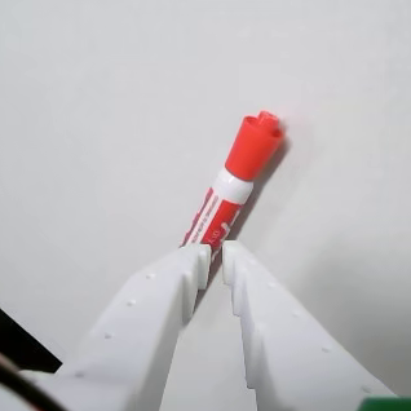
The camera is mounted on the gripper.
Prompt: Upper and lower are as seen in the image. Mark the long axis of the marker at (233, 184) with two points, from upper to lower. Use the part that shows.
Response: (271, 114) and (196, 253)

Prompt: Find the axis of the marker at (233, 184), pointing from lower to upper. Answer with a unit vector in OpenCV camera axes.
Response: (0.38, -0.75, -0.54)

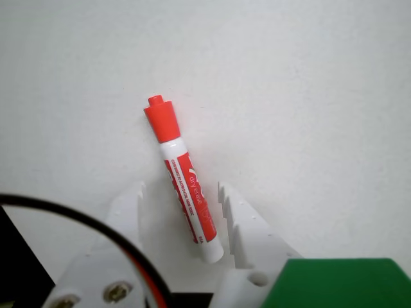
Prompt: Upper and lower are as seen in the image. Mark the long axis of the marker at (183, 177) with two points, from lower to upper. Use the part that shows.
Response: (214, 262) and (153, 96)

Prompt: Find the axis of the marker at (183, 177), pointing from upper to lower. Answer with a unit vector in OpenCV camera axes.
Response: (0.32, 0.93, 0.17)

